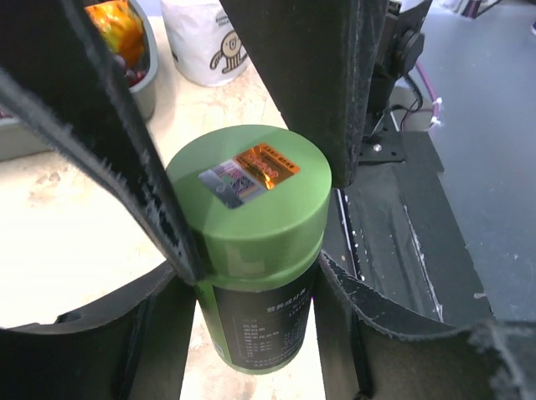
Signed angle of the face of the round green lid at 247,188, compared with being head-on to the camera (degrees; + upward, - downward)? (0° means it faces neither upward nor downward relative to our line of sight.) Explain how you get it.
Normal (right, down, forward): (-0.02, -0.66, -0.75)
Result: 43
